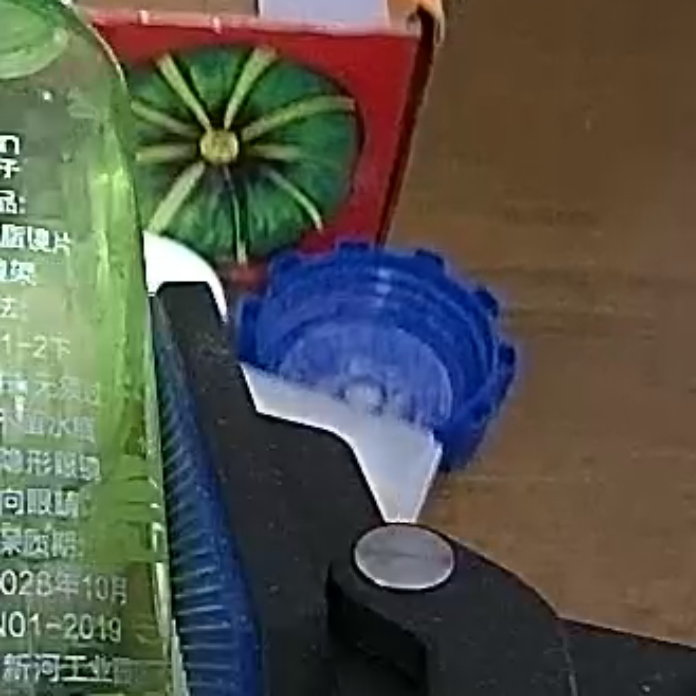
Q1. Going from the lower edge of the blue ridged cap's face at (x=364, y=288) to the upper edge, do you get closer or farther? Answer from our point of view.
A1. Farther.

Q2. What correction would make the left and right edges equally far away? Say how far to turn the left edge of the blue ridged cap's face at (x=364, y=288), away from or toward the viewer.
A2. Turn it away from the viewer by 13°.

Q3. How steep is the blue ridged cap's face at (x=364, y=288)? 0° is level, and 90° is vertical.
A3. 7°.

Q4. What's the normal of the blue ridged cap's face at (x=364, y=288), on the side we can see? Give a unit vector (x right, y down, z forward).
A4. x=0.17, y=-0.57, z=-0.80

